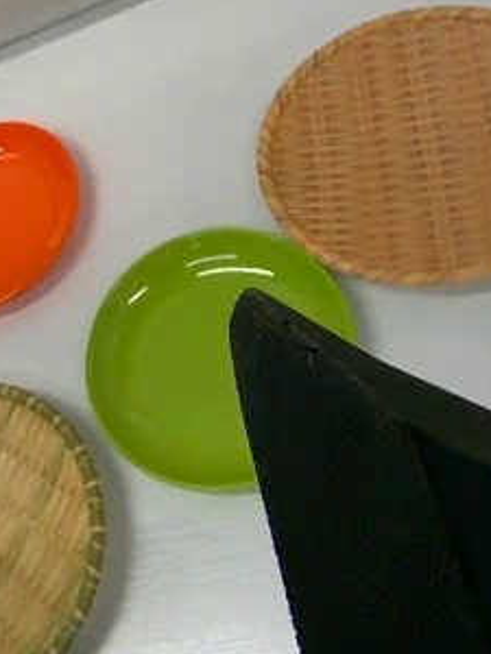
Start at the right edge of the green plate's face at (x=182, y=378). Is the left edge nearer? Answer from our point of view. No
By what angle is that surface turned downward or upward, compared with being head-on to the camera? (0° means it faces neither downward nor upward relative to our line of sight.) Upward by 18 degrees
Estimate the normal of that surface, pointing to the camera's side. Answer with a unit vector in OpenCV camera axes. x=-0.21, y=-0.34, z=-0.92
